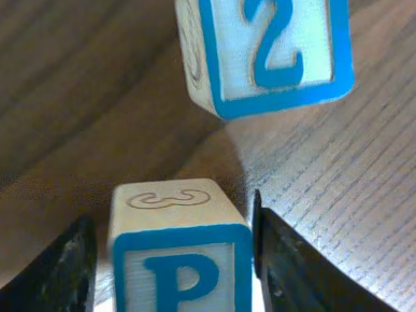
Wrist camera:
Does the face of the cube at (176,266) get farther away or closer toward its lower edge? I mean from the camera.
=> farther away
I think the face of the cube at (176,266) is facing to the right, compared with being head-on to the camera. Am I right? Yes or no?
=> yes
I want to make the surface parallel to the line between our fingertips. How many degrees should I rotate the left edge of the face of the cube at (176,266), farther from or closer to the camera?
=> turn it farther from the camera by 7 deg
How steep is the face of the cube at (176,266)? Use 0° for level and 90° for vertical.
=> 1 deg
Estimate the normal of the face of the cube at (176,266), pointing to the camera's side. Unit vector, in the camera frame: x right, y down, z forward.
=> [0.22, 0.22, -0.95]
